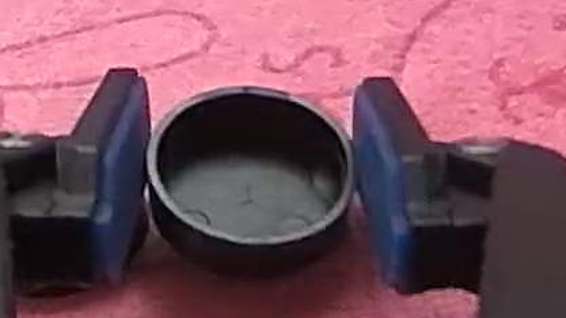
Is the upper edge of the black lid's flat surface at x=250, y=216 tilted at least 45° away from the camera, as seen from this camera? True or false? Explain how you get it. Normal (right, down, forward): (0.01, -0.47, -0.88)
Result: false
